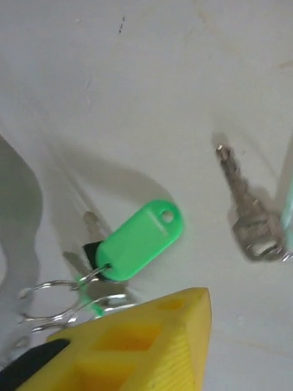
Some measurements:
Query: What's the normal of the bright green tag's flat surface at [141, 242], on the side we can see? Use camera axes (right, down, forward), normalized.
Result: x=-0.55, y=0.10, z=-0.83
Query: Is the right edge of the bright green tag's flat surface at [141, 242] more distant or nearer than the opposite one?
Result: nearer
